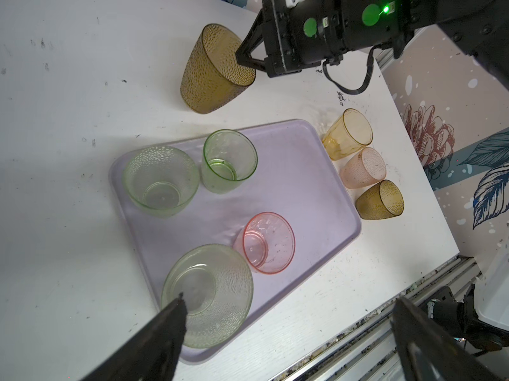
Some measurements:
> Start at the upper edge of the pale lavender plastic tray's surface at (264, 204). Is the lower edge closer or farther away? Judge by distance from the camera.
closer
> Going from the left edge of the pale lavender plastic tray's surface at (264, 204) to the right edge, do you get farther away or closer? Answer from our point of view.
farther away
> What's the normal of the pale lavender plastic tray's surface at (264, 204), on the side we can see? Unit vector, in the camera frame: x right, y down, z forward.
(0.35, -0.34, -0.87)
